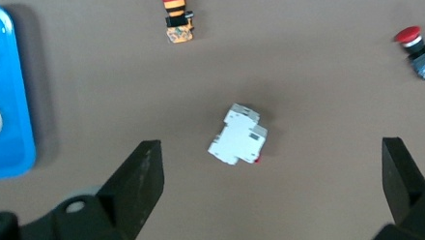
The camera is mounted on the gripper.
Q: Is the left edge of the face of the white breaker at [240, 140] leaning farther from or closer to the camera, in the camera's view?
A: farther
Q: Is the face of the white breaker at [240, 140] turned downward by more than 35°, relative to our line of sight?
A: no
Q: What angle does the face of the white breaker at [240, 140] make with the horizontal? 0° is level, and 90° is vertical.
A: 2°
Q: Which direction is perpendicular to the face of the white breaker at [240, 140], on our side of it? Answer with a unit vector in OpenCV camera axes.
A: (-0.21, 0.32, -0.93)
